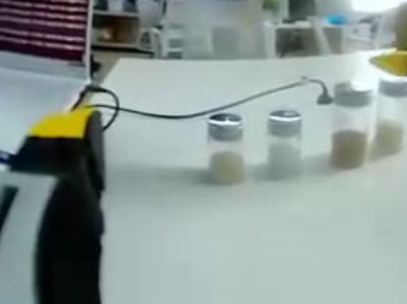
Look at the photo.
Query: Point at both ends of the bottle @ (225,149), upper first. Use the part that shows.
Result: (225,113) and (226,185)
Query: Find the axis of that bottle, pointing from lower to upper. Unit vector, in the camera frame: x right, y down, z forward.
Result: [-0.01, -0.90, -0.44]
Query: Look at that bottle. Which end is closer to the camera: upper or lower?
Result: the upper end
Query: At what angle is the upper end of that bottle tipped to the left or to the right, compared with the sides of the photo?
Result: 0 degrees
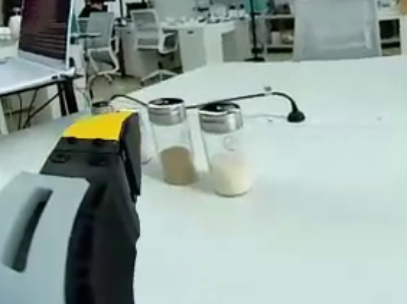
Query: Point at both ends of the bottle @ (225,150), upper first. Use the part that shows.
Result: (218,103) and (234,195)
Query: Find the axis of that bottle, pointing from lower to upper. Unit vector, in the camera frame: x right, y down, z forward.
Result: [-0.13, -0.87, -0.47]
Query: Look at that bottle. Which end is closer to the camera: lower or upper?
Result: the upper end
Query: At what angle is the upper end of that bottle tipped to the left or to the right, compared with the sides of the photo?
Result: 9 degrees to the left
